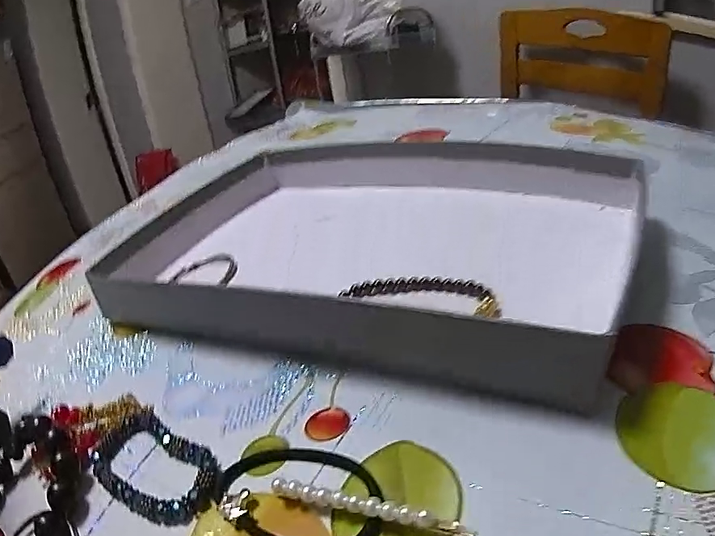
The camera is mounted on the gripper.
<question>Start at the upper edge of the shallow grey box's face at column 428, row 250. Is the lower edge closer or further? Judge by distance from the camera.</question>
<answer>closer</answer>
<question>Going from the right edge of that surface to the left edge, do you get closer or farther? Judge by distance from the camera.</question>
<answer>farther</answer>
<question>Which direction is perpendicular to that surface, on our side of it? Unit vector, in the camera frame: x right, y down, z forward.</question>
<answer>(-0.20, -0.85, -0.48)</answer>
